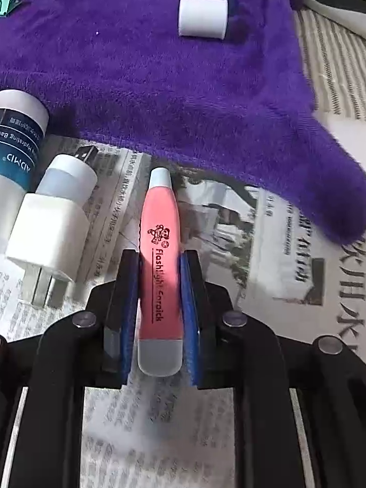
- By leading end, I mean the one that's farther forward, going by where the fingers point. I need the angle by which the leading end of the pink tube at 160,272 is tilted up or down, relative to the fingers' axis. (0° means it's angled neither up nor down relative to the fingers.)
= up by 46°
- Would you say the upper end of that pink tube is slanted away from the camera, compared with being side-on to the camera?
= yes
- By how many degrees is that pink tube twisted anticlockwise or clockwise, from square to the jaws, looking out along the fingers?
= anticlockwise by 1°
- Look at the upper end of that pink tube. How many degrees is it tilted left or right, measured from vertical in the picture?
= left by 1°
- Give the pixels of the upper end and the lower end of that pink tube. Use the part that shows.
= 159,168 and 161,376
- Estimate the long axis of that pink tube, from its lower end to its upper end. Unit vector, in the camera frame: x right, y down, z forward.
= [-0.04, -0.95, 0.30]
